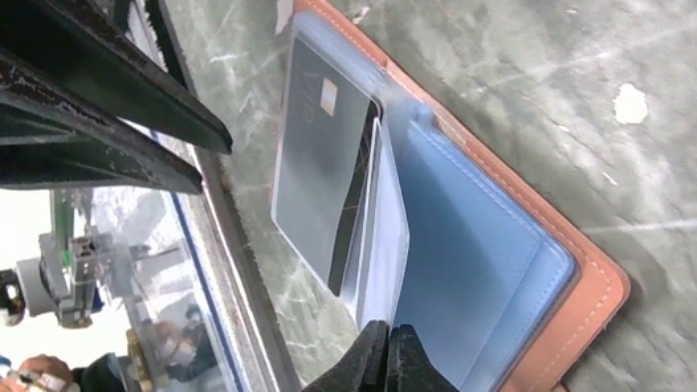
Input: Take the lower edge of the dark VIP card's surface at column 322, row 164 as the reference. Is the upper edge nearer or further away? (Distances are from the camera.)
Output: Nearer.
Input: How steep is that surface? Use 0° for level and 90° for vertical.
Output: 2 degrees.
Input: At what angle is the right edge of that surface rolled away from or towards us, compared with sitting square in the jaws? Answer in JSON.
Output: {"direction": "towards", "degrees": 51}
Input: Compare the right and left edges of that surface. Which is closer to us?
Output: The right edge.
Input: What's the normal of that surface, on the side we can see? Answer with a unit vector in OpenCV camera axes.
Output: x=-0.85, y=0.15, z=-0.51
